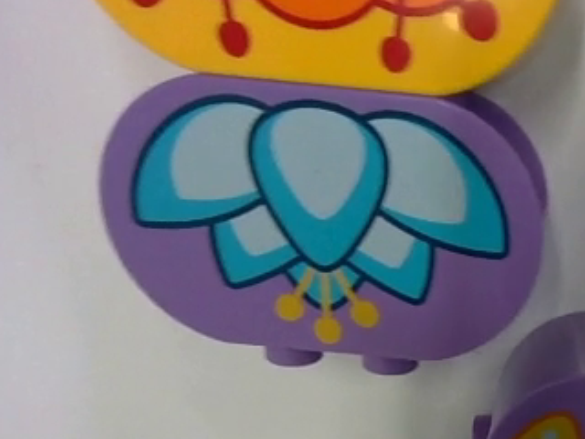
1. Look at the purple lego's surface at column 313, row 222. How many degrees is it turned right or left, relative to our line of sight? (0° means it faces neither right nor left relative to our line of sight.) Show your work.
Normal (right, down, forward): (-0.36, 0.26, -0.90)
Result: Left by 20°.
